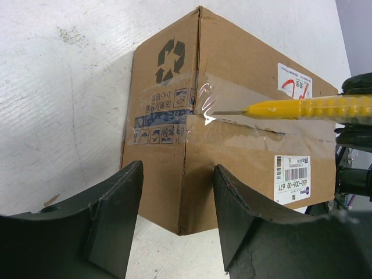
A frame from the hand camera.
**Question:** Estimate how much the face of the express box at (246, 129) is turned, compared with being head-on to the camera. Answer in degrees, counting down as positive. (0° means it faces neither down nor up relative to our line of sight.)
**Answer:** -3

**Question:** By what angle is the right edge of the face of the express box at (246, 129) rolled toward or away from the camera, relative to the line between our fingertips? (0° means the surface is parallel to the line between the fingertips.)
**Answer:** Away from the camera by 39 degrees.

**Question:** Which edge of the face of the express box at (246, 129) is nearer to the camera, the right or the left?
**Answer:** The left edge.

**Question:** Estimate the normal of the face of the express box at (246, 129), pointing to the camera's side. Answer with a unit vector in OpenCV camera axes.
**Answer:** [0.62, 0.00, -0.78]

